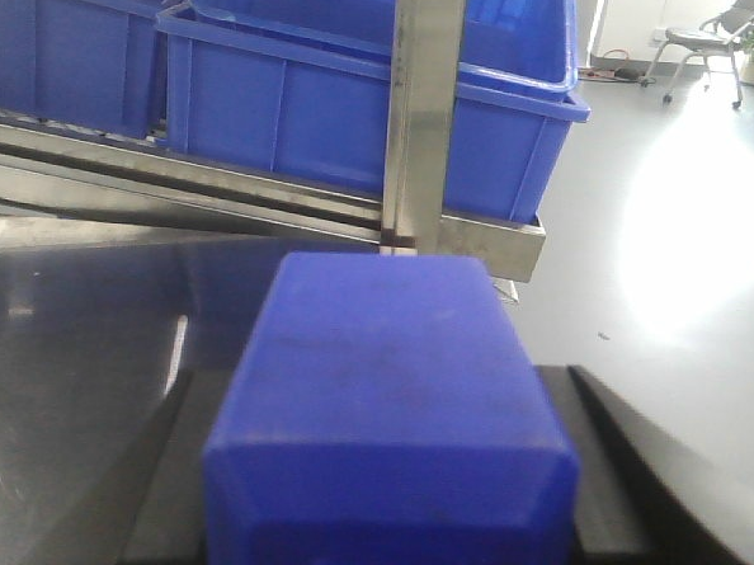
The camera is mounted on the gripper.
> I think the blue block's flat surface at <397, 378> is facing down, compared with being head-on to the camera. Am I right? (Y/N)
N
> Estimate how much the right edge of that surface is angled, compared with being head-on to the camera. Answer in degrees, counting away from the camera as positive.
4
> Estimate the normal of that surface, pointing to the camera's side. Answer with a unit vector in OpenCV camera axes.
[0.02, -0.91, -0.42]
